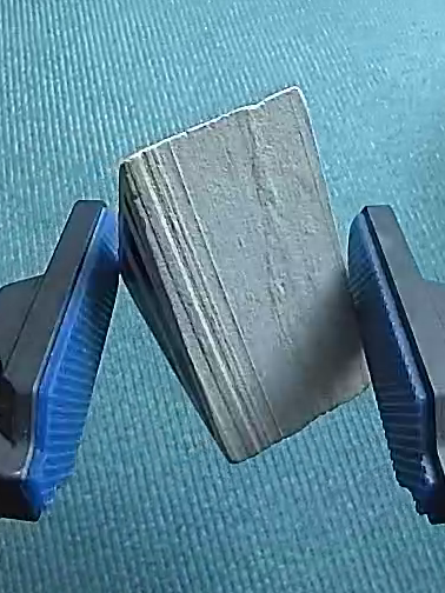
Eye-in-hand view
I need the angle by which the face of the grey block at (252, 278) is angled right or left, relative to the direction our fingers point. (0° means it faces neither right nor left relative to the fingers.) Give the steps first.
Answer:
Normal (right, down, forward): x=0.38, y=0.25, z=-0.89
Fingers: x=-0.01, y=-0.59, z=0.81
Result: Right by 23 degrees.
